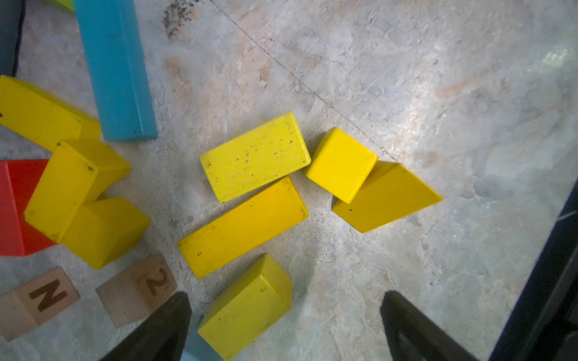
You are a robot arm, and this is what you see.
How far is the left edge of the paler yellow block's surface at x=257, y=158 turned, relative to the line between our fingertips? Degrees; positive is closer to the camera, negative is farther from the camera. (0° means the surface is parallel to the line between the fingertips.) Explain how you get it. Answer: Normal (right, down, forward): x=-0.04, y=0.17, z=-0.98
Line between the fingertips: x=1.00, y=0.00, z=0.01
Result: -3
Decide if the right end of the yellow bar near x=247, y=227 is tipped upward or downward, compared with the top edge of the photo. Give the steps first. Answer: Ends: right x=299, y=195; left x=186, y=264
Result: Upward
